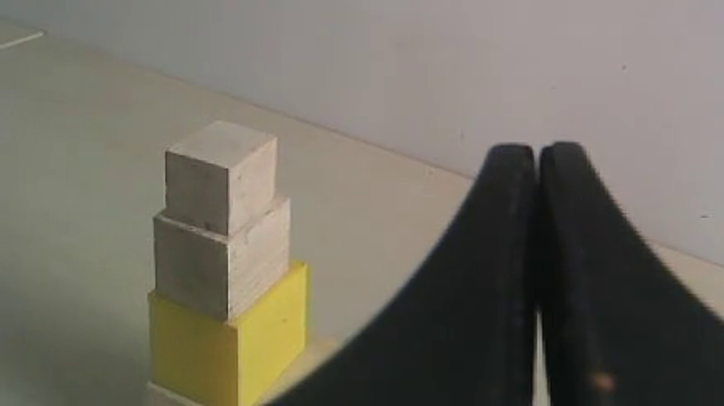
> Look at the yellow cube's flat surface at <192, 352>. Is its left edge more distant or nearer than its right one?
more distant
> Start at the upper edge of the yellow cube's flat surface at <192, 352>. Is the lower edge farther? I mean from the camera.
yes
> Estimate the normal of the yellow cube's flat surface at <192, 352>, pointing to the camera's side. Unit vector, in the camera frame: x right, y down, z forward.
x=-0.55, y=0.42, z=-0.72
